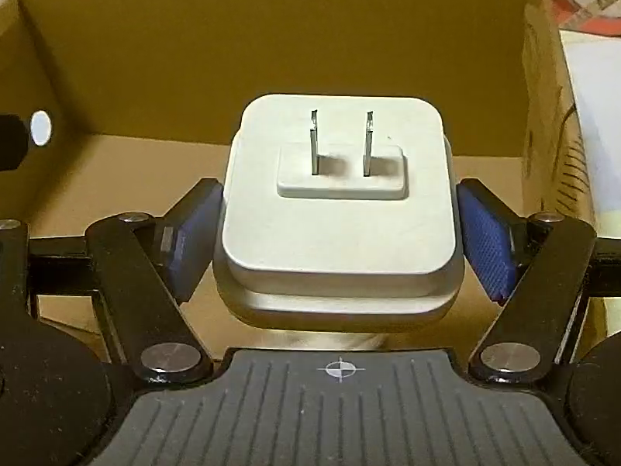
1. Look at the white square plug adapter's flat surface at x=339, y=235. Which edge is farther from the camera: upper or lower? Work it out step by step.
Normal (right, down, forward): x=-0.04, y=-0.52, z=-0.85
Result: upper
